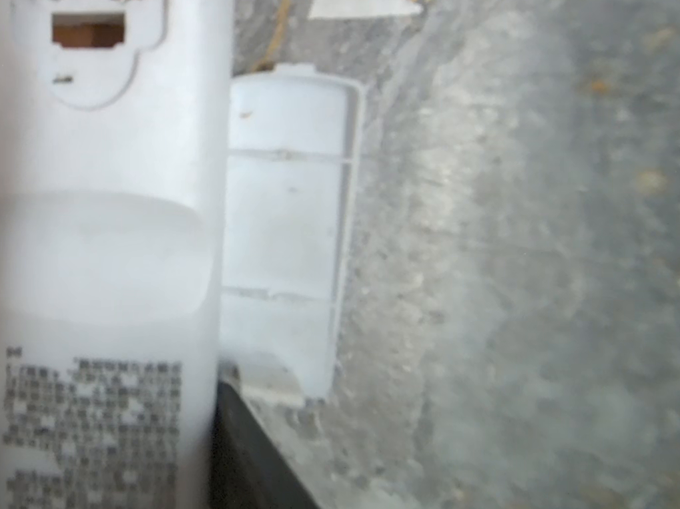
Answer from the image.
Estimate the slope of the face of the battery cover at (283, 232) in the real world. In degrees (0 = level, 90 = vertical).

0°.

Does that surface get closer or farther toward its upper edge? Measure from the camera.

Closer.

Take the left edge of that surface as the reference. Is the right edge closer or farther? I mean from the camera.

Farther.

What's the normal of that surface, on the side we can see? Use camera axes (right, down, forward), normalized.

(0.28, 0.30, -0.91)

